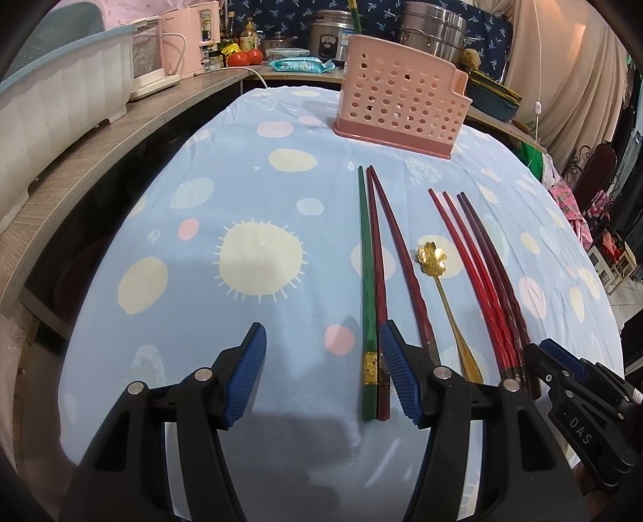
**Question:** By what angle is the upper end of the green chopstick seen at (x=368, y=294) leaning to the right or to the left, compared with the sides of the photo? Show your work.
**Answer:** Ends: upper (x=360, y=166); lower (x=368, y=420)
Result: left by 2°

